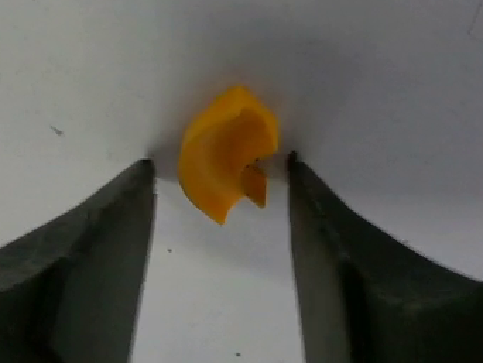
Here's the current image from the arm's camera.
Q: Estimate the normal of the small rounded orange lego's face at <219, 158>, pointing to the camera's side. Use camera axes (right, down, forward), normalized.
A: (-0.05, 0.72, -0.69)
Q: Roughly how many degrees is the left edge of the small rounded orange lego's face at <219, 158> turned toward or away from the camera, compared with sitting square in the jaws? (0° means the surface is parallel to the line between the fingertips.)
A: 2 degrees away
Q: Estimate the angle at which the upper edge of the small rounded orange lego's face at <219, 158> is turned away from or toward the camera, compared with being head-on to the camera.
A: 44 degrees toward
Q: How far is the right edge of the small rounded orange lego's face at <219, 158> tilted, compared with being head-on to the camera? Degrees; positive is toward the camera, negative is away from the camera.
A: 6
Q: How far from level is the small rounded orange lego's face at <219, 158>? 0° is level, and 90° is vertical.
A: 6 degrees
